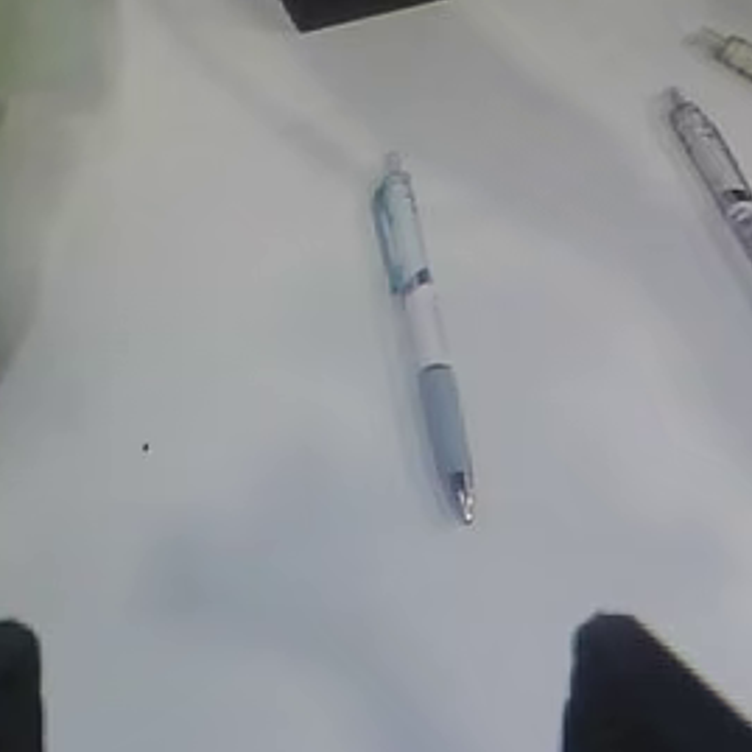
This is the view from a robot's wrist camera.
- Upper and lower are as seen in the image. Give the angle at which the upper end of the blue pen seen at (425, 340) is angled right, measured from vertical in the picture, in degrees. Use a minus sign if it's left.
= -13
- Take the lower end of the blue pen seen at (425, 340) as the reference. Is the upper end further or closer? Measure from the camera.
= further
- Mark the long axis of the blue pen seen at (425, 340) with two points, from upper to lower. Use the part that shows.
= (383, 156) and (468, 524)
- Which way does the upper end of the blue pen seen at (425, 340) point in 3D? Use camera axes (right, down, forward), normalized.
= [-0.18, -0.86, 0.48]
